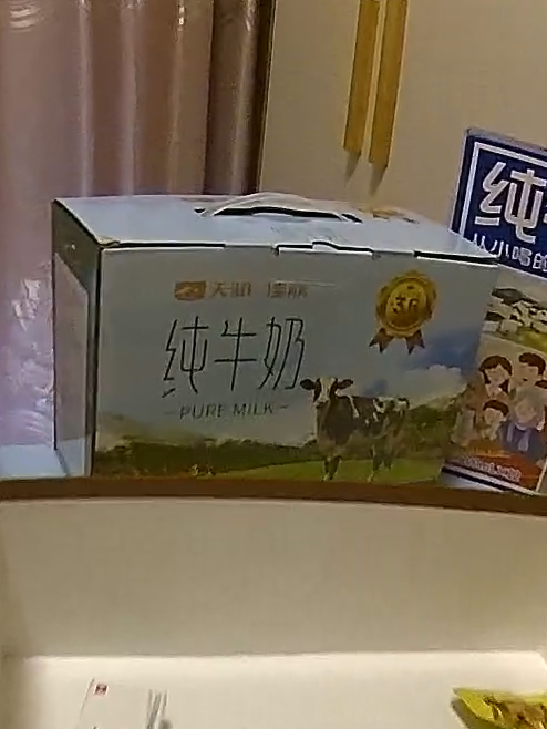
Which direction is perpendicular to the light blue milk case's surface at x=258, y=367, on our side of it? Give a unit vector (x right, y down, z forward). [0.41, 0.41, -0.81]
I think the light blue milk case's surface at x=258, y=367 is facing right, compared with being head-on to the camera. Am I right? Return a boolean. true
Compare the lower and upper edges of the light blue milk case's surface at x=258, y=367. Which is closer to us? upper
